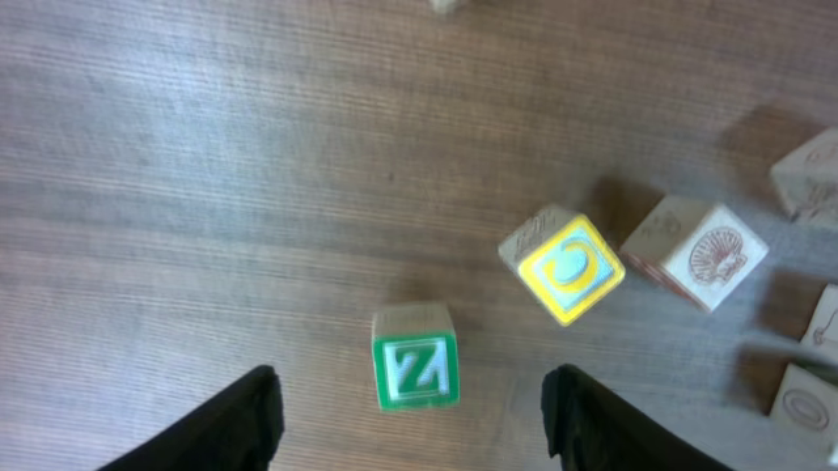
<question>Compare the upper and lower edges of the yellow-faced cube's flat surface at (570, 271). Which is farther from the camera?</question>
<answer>Lower.</answer>
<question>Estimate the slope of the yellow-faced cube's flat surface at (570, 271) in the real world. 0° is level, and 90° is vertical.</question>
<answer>1 deg.</answer>
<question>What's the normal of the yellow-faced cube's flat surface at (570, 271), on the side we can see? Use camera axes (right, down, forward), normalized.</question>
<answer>[0.04, 0.18, -0.98]</answer>
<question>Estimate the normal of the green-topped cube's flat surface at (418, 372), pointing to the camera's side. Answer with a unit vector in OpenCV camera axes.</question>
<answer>[0.04, 0.22, -0.98]</answer>
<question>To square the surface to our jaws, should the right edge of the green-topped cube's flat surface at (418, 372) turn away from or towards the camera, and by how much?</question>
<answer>Turn it towards the camera by 3 deg.</answer>
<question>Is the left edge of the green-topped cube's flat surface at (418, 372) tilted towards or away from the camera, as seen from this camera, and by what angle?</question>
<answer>Towards by 3 deg.</answer>
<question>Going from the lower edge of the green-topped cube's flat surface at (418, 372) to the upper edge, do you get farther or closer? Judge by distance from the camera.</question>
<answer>Closer.</answer>
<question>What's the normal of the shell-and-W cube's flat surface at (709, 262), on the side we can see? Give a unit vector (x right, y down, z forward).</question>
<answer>[0.05, 0.22, -0.97]</answer>
